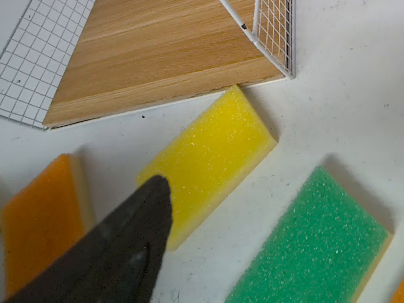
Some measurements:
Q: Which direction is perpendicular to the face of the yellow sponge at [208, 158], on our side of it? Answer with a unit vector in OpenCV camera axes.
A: [-0.56, -0.24, -0.79]
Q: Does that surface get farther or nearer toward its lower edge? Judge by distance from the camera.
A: nearer
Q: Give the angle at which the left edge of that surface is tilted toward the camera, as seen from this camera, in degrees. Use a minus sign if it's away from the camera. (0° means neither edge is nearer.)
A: -34
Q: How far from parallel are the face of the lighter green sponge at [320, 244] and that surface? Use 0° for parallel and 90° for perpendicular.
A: 1°
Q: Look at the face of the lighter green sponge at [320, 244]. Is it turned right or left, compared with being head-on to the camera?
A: left
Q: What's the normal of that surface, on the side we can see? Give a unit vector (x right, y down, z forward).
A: [-0.56, -0.22, -0.80]
